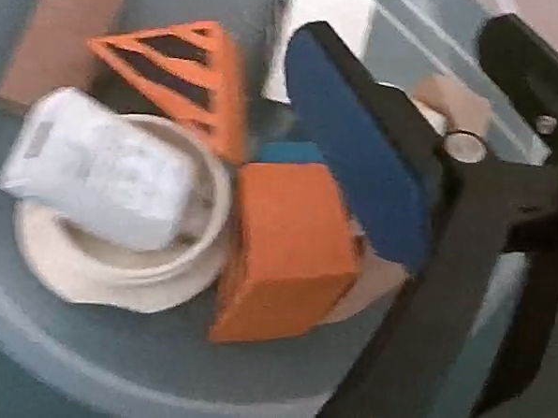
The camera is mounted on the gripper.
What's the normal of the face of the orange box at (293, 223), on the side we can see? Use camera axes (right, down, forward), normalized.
x=0.32, y=-0.53, z=-0.79
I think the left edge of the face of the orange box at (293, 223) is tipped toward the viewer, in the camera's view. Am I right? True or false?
True.
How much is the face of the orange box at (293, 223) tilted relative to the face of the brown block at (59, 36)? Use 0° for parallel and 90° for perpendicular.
19 deg.
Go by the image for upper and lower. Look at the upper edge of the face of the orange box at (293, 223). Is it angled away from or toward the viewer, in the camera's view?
Away from the viewer.
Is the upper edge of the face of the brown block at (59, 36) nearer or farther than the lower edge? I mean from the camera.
Farther.
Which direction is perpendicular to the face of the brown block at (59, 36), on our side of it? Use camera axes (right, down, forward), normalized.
x=0.31, y=-0.22, z=-0.92
